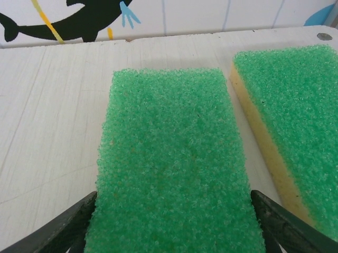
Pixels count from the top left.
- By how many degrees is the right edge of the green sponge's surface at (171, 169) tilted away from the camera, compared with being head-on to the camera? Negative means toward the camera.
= 2
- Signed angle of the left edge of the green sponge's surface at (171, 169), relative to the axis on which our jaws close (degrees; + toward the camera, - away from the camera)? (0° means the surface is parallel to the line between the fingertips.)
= 3
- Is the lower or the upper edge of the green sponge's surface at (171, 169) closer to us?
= Lower
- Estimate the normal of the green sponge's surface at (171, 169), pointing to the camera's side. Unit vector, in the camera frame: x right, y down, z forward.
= [0.02, -0.57, -0.82]
